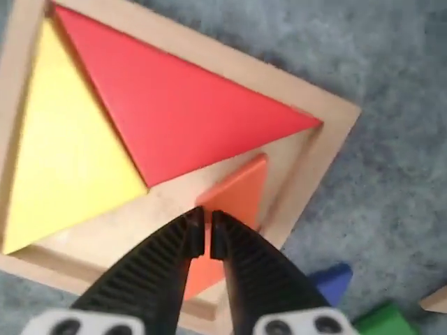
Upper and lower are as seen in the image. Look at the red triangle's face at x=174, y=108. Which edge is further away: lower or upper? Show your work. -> Normal (right, down, forward): x=0.00, y=0.33, z=-0.94
Result: lower
